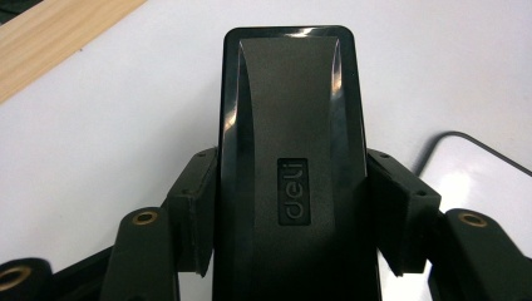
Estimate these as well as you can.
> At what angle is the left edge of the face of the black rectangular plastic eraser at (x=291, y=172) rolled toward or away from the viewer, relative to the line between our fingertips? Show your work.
Normal (right, down, forward): (-0.02, -0.25, -0.97)
Line between the fingertips: (1.00, 0.00, 0.00)
Result: away by 1 degree
